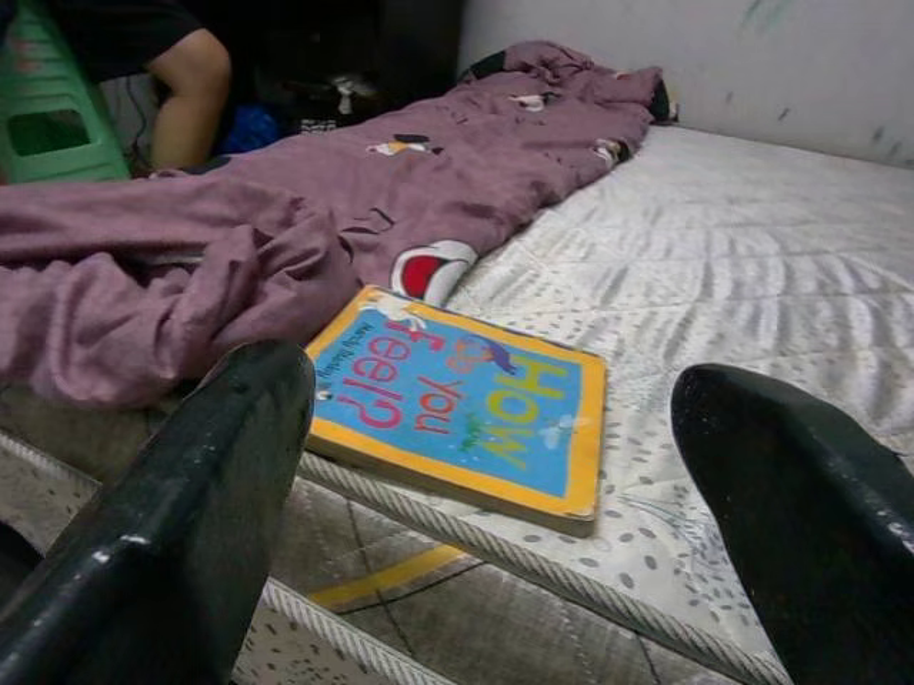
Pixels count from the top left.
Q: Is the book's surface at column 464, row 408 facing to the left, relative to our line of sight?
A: No.
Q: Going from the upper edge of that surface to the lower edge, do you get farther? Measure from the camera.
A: No.
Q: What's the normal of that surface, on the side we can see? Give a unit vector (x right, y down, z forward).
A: [0.17, -0.82, -0.54]
